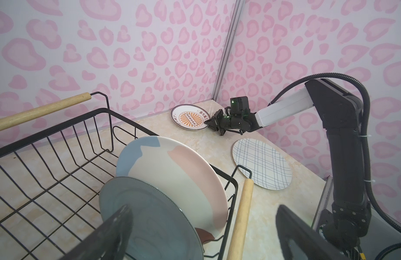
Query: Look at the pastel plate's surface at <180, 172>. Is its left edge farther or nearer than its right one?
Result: farther
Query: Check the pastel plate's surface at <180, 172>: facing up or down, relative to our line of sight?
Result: down
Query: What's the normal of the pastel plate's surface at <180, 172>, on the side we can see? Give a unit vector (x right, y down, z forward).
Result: [-0.31, 0.31, -0.90]
